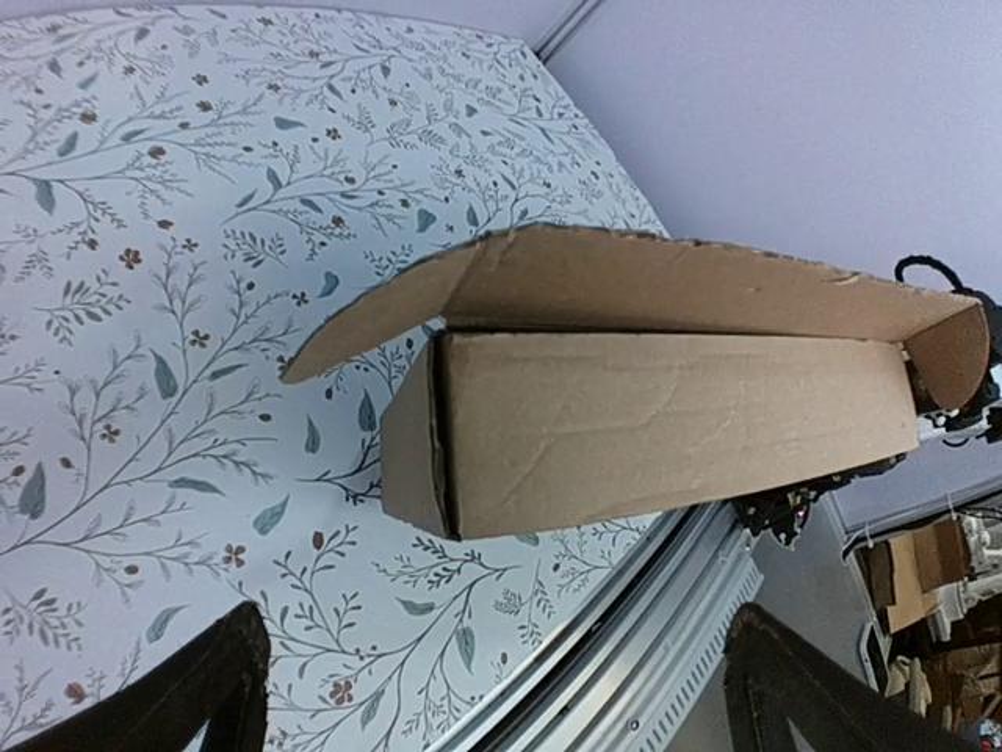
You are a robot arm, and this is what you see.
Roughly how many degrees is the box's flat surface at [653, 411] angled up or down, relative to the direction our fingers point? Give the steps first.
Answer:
Normal (right, down, forward): [0.33, -0.15, -0.93]
Fingers: [0.00, -0.43, 0.90]
Result: Up by 35°
